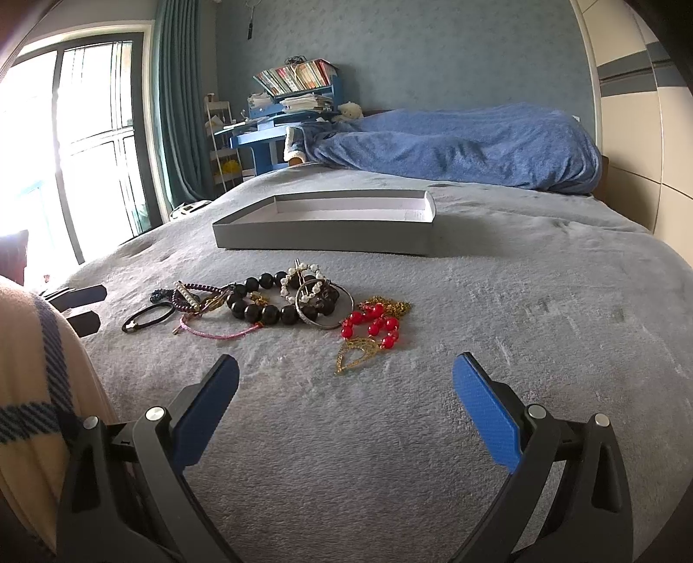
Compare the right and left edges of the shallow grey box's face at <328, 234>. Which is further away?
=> left
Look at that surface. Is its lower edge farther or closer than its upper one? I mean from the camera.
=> farther
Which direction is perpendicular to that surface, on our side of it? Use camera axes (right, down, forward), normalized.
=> [-0.25, 0.52, -0.82]
